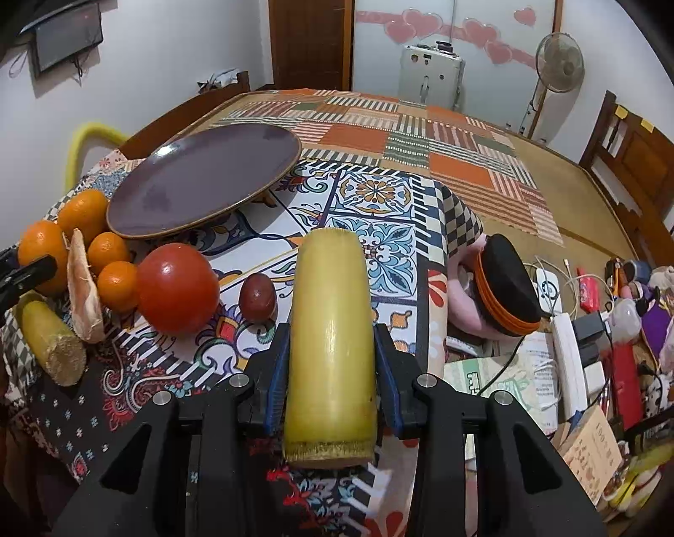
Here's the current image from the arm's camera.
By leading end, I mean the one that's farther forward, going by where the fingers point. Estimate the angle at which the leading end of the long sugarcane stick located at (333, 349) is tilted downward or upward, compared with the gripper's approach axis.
38 deg up
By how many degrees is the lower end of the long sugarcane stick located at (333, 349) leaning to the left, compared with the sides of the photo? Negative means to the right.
-1
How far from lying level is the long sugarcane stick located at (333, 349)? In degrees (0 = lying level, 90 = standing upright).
1 deg
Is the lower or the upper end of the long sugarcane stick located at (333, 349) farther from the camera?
Upper
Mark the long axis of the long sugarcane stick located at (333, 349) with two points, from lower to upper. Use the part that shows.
(334, 468) and (331, 227)
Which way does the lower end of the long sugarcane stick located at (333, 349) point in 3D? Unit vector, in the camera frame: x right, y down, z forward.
x=0.03, y=0.79, z=-0.61
